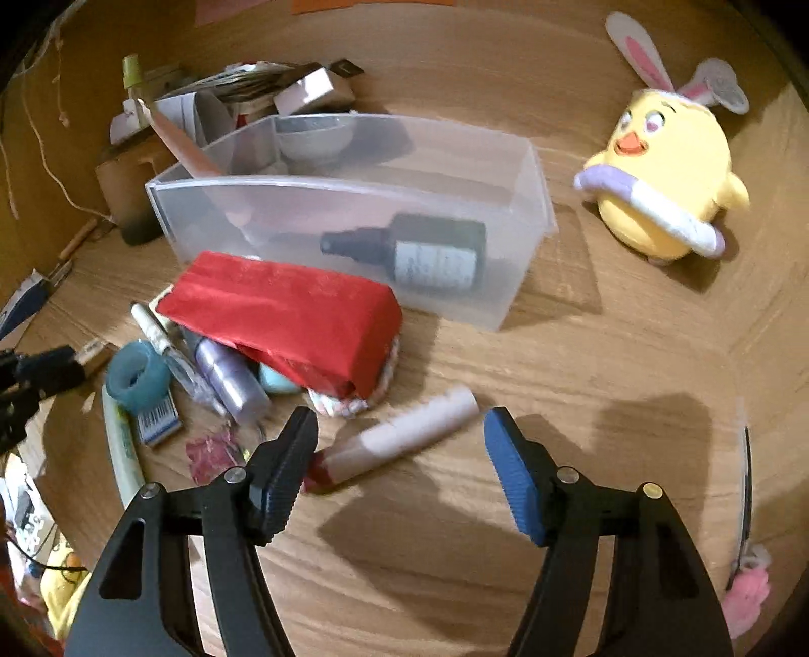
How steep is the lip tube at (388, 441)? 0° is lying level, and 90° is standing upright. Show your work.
Ends: right (474, 396); left (299, 481)
Axis, left to right (right, down, forward): [0.88, -0.36, 0.32]
Up: [0.04, -0.64, -0.77]
Result: 1°

